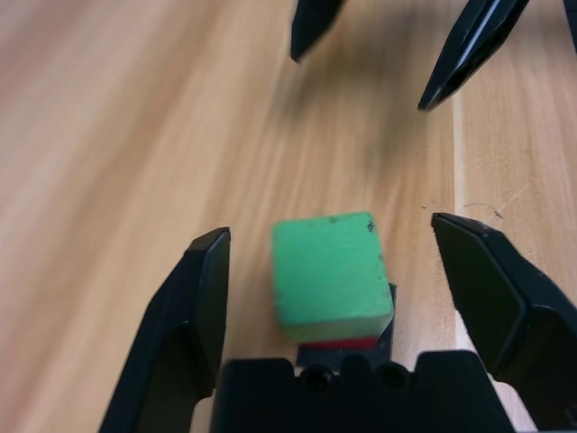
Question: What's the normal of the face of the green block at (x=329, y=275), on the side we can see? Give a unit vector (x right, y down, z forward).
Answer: x=-0.09, y=-0.48, z=-0.88

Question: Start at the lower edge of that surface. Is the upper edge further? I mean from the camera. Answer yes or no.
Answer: Yes

